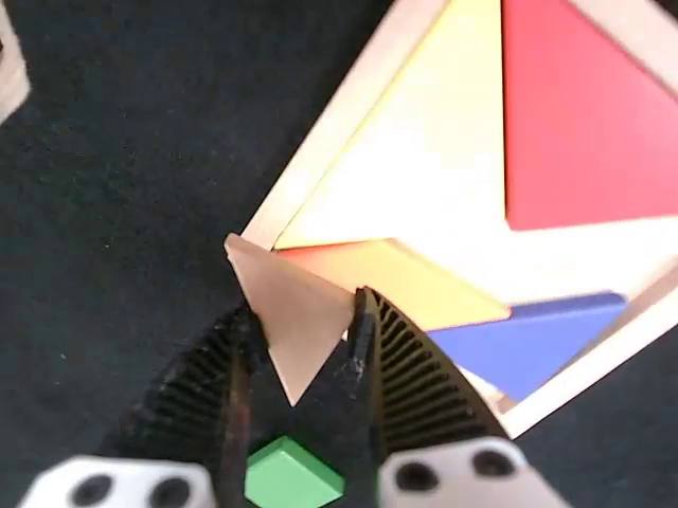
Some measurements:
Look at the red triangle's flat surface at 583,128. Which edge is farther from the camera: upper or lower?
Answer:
the lower edge
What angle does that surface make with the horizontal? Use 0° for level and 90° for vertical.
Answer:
2 degrees
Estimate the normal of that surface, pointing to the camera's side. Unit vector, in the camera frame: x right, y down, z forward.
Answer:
[-0.07, 0.50, -0.87]
